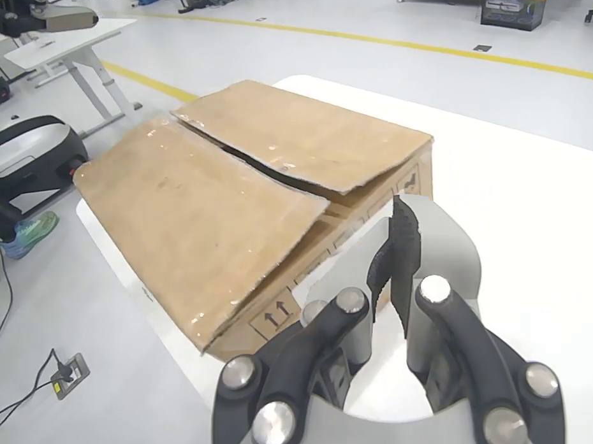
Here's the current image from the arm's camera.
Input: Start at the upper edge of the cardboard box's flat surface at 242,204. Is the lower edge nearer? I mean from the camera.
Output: yes
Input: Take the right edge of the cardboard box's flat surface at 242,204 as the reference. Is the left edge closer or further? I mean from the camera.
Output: further
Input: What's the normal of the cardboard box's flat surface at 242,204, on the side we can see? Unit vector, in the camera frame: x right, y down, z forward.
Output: x=-0.33, y=-0.63, z=-0.70
